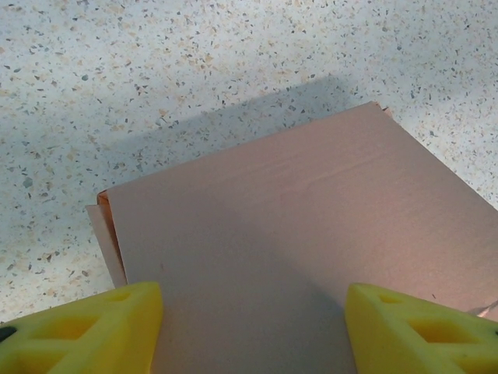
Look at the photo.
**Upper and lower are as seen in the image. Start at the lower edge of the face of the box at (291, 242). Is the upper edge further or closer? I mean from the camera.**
Further.

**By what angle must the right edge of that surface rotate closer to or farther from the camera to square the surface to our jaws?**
Turn it 2° closer to the camera.

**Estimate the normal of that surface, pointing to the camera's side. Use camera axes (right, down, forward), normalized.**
[0.02, -0.59, -0.80]

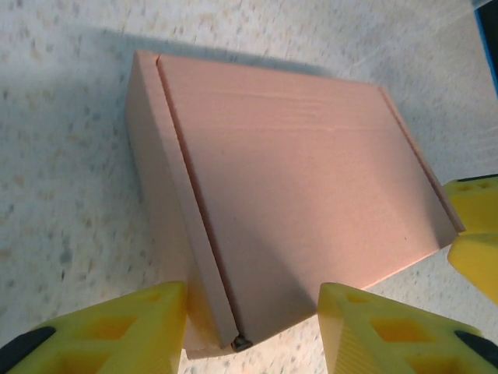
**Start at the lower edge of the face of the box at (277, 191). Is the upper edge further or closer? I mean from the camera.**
Further.

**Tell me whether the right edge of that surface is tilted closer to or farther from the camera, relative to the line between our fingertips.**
Farther from the camera.

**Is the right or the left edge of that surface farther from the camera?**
The right edge.

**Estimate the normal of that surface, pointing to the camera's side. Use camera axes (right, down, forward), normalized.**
[0.48, -0.40, -0.78]

